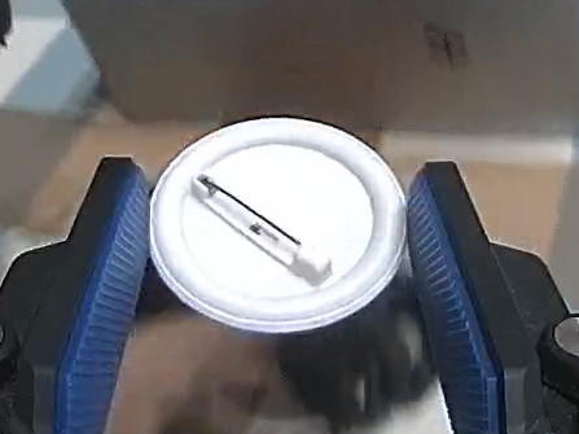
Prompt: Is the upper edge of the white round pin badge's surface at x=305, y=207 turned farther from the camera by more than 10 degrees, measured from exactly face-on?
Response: Yes

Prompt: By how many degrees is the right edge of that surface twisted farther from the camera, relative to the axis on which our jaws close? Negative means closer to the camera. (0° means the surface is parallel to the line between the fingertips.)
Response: 0

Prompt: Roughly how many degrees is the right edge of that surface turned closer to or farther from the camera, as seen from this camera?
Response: 2 degrees farther from the camera

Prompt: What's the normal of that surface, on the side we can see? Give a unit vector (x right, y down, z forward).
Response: [0.01, -0.40, -0.92]

